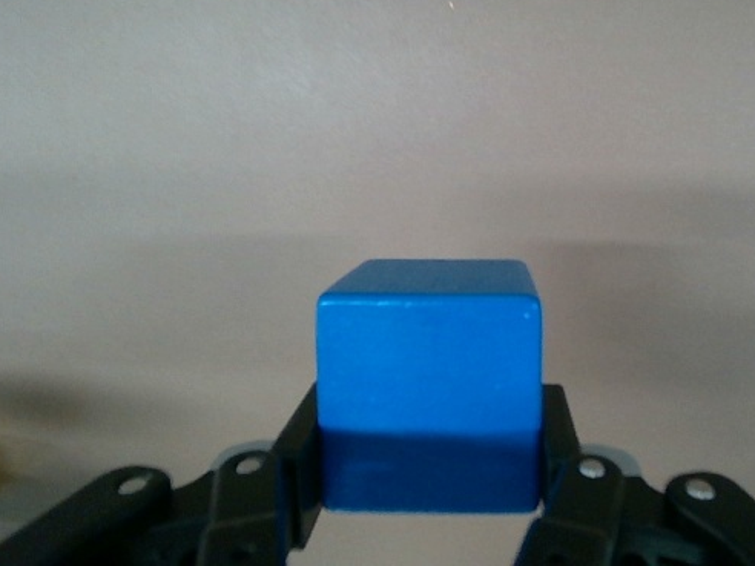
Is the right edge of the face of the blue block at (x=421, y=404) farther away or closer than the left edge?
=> Closer.
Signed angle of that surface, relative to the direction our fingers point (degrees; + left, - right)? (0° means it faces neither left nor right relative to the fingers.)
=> 3
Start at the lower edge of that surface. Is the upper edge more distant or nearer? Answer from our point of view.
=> Nearer.
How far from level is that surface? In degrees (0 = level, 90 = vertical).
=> 7°.
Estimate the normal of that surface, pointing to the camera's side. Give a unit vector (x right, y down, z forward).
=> [-0.22, 0.13, -0.97]
